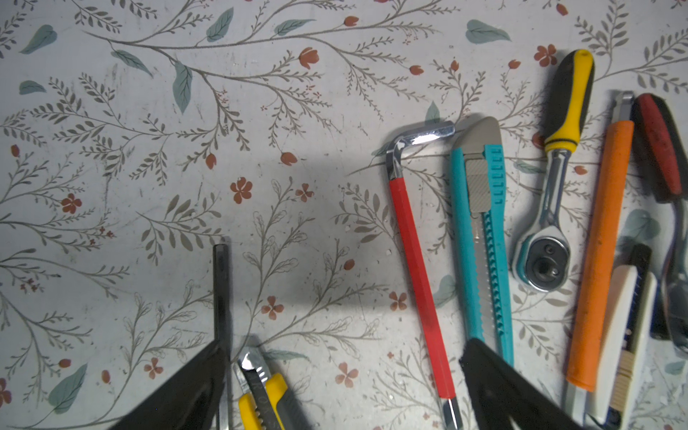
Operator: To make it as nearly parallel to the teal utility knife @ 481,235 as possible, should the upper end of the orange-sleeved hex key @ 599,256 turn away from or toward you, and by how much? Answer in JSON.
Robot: {"turn": "toward", "degrees": 16}
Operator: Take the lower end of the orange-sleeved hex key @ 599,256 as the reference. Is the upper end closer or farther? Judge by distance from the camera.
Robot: farther
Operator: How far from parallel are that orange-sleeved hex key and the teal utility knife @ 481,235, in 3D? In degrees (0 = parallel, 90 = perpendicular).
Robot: 19 deg
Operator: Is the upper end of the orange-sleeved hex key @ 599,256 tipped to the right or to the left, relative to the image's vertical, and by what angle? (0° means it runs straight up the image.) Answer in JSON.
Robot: {"direction": "right", "degrees": 9}
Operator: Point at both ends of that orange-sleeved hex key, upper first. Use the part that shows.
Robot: 626,91 and 574,420
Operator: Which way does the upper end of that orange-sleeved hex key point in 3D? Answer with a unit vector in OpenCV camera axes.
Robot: (0.28, -0.95, 0.11)
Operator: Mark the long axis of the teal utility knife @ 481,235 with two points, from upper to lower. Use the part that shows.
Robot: 473,120 and 489,360
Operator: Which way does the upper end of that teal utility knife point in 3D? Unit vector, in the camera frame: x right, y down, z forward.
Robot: (-0.04, -1.00, 0.05)
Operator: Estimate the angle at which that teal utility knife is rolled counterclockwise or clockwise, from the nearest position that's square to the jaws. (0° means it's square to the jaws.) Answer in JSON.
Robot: {"direction": "CCW", "degrees": 3}
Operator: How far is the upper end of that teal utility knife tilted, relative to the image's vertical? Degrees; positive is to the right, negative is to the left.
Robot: -4
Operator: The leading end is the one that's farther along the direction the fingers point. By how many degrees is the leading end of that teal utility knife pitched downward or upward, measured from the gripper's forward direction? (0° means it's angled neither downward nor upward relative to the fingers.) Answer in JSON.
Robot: {"direction": "up", "degrees": 61}
